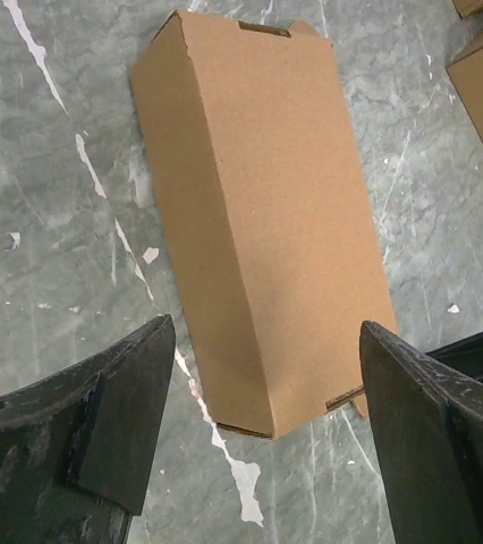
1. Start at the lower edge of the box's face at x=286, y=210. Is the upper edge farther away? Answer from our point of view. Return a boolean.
true
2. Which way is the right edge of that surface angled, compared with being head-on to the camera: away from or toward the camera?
away
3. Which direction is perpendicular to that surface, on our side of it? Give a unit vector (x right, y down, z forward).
[0.53, -0.13, -0.84]
